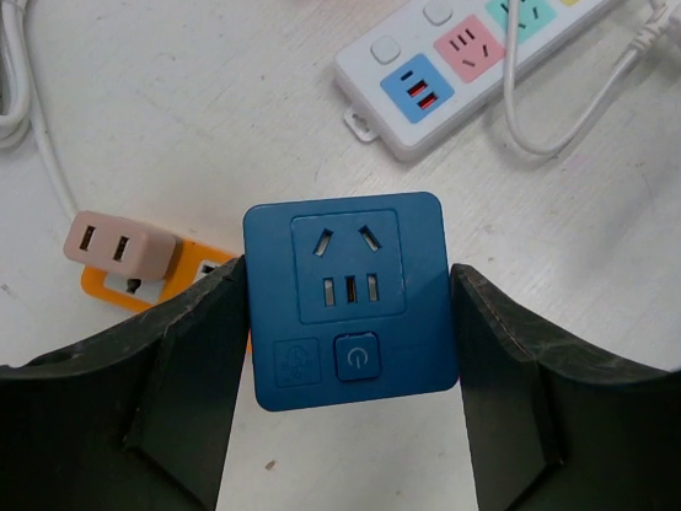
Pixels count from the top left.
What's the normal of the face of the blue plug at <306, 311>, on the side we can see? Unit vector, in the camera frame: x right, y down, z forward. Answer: x=0.02, y=-0.14, z=-0.99
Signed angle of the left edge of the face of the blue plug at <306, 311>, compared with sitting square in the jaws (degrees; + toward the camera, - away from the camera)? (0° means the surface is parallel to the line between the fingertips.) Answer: 5
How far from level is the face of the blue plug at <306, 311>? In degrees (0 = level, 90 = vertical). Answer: 6°.
